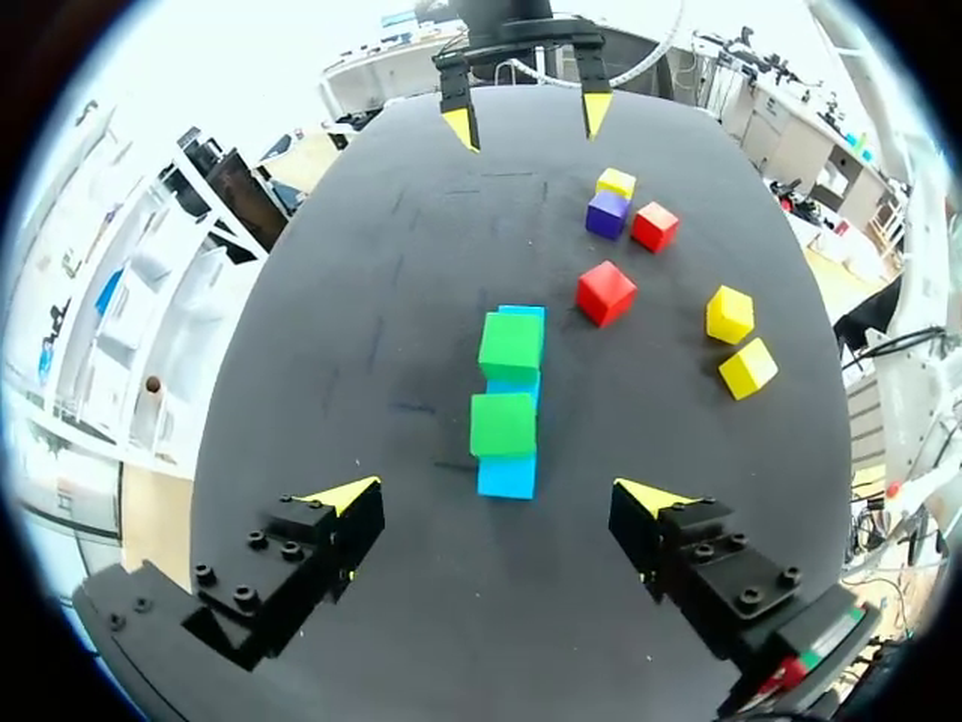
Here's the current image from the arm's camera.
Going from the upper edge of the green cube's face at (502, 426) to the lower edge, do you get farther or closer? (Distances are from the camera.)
closer
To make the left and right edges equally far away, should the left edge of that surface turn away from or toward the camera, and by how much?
turn it toward the camera by 6°
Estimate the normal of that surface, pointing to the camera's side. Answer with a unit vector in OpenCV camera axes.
[-0.16, -0.41, -0.90]
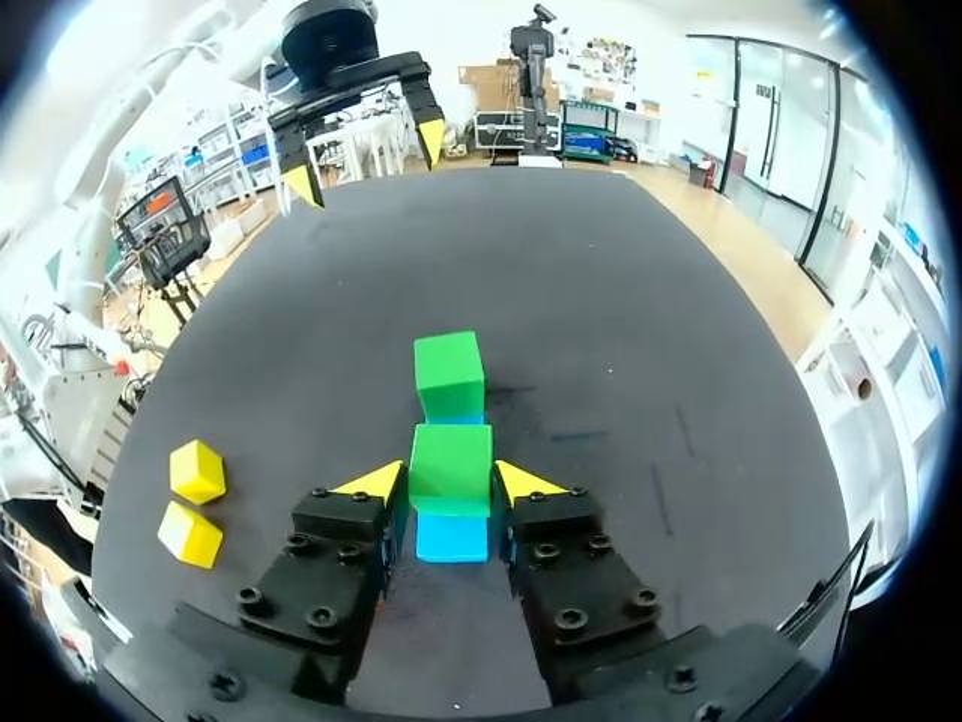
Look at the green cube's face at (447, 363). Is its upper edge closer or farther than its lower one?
farther
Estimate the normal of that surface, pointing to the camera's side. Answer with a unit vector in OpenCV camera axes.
[-0.02, -0.61, -0.79]
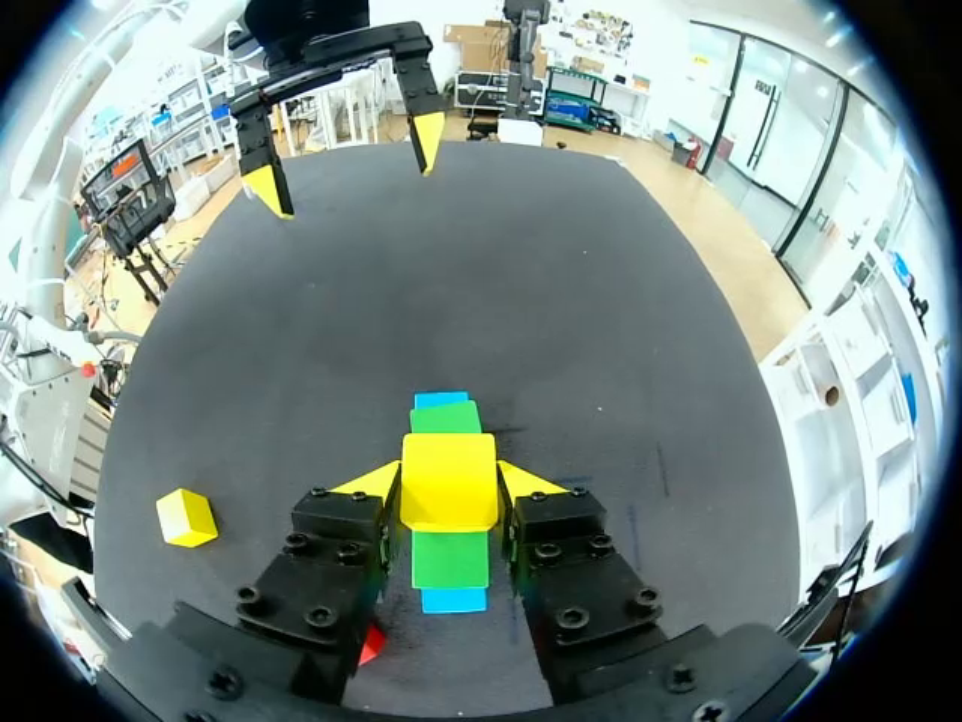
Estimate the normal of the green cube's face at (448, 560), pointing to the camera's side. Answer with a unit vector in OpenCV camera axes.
[0.09, -0.44, -0.90]
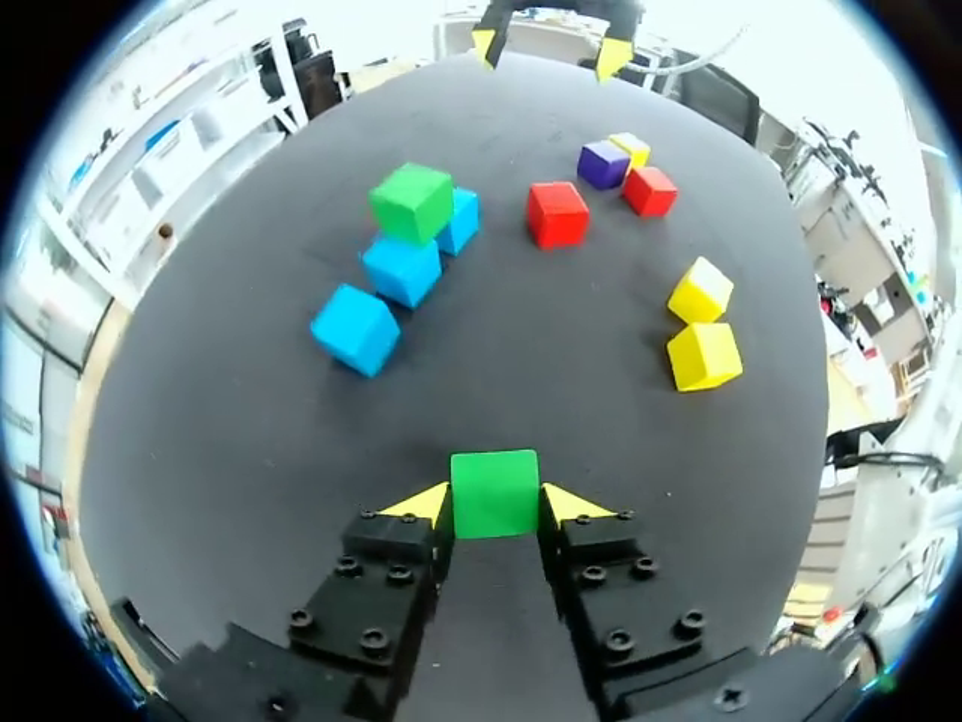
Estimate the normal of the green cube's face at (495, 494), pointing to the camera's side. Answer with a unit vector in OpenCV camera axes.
[-0.03, -0.35, -0.94]
